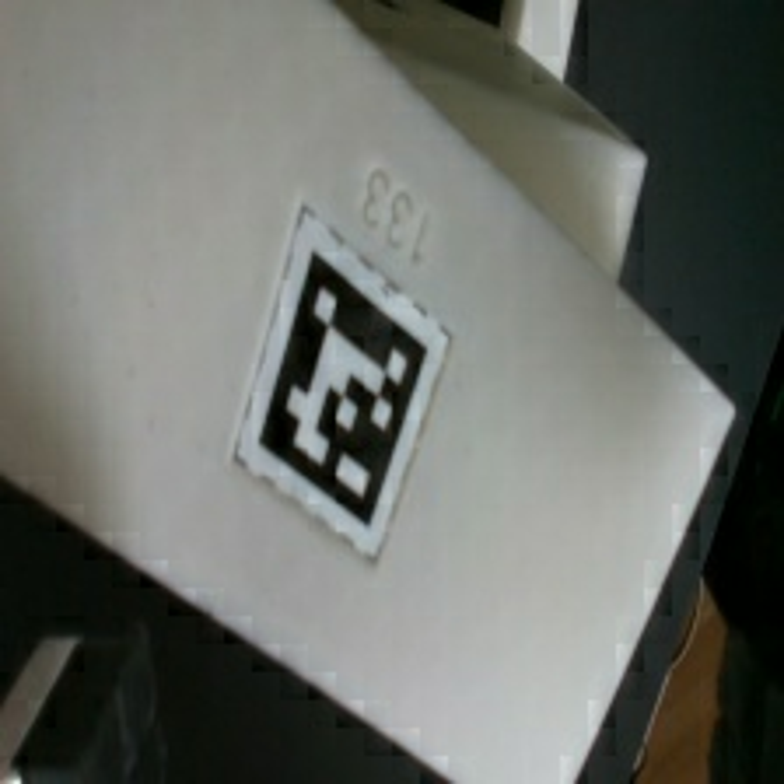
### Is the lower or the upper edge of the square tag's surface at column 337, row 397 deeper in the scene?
lower

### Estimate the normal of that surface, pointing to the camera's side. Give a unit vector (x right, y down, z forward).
x=0.07, y=0.37, z=-0.93

